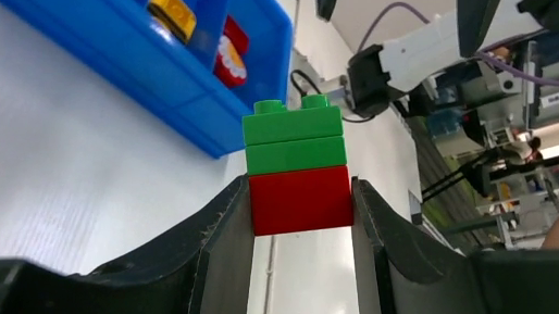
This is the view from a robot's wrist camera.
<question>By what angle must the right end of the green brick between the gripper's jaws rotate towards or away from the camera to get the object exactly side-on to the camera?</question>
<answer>turn it 4 degrees away from the camera</answer>
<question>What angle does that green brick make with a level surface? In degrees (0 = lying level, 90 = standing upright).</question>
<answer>63 degrees</answer>
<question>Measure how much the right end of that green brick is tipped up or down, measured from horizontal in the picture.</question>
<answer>7 degrees up</answer>
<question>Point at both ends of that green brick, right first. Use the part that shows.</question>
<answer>(345, 149) and (246, 162)</answer>
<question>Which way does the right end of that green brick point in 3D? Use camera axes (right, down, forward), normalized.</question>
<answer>(0.99, -0.13, -0.11)</answer>
